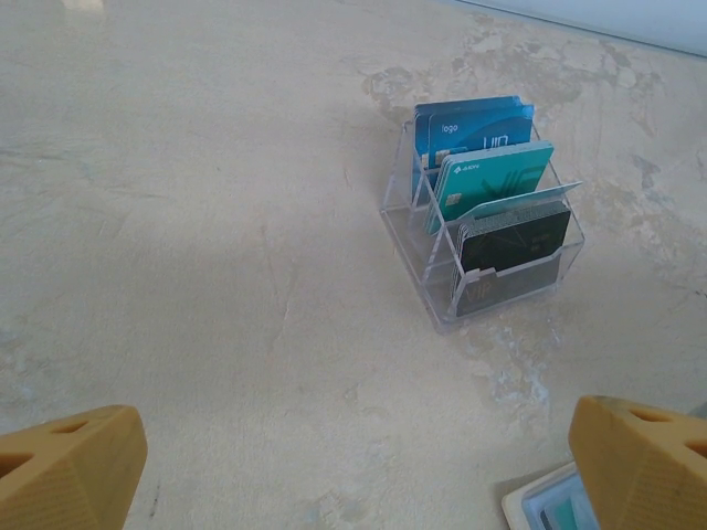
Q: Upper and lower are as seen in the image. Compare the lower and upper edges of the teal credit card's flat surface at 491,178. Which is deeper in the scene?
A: The lower edge.
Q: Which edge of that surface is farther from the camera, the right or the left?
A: The right edge.
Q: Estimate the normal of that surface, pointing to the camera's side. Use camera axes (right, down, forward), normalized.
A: x=0.45, y=0.63, z=-0.64
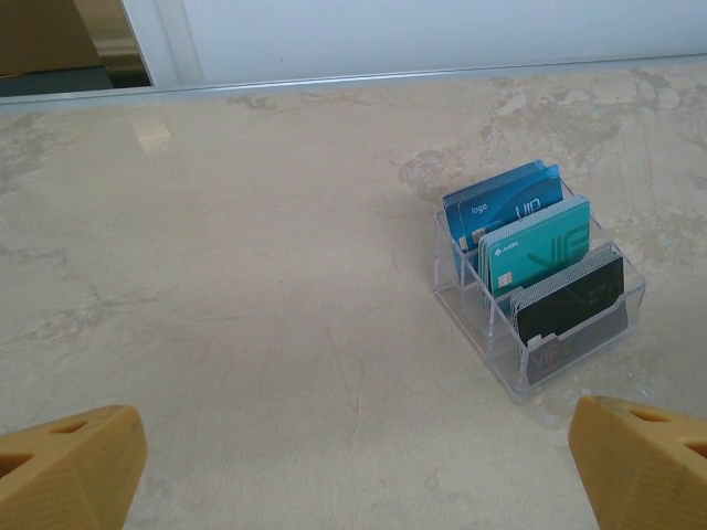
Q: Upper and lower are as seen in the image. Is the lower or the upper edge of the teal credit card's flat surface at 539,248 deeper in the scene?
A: The lower edge.
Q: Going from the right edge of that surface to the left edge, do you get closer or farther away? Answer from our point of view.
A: Closer.
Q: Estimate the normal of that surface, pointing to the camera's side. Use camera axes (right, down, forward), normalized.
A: x=0.40, y=0.28, z=-0.87
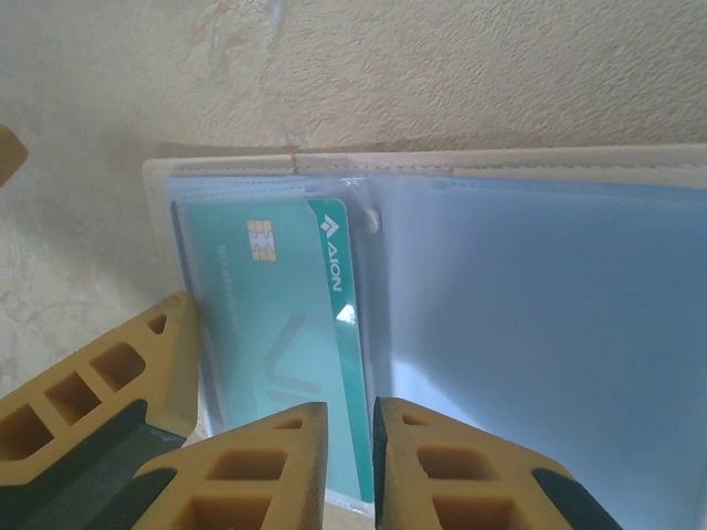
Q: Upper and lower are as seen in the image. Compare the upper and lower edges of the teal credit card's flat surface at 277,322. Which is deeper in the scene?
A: The lower edge.
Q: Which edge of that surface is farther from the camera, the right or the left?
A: The left edge.
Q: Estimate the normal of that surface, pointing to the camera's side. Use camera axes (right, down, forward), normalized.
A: x=-0.49, y=0.30, z=-0.82
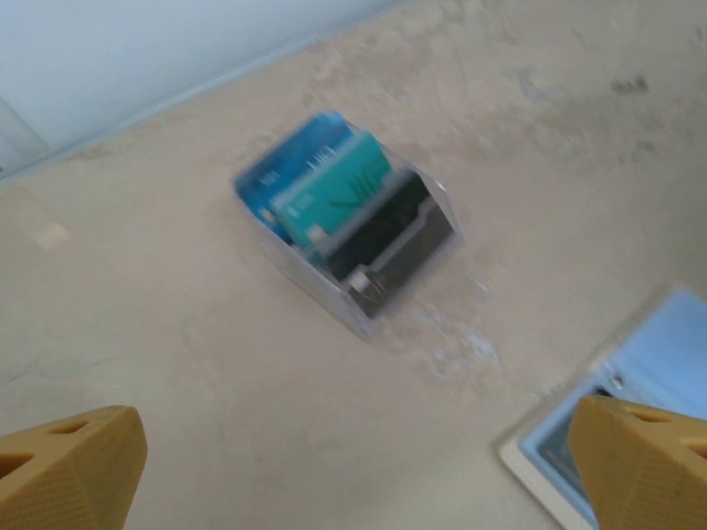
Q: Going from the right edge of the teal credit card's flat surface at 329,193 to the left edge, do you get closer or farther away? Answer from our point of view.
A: Closer.
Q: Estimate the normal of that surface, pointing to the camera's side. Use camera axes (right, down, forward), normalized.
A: x=0.48, y=0.11, z=-0.87
